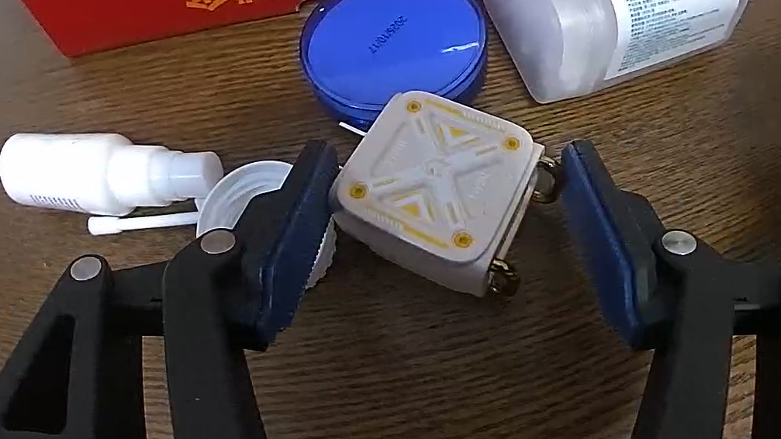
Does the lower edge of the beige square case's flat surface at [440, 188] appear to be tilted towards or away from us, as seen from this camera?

towards us

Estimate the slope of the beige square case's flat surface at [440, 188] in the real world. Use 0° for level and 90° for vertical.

1 deg

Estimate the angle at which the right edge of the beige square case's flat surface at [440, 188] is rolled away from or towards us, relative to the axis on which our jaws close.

towards us by 4 deg

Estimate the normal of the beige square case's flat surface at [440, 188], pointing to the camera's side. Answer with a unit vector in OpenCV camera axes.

x=-0.16, y=-0.34, z=-0.93

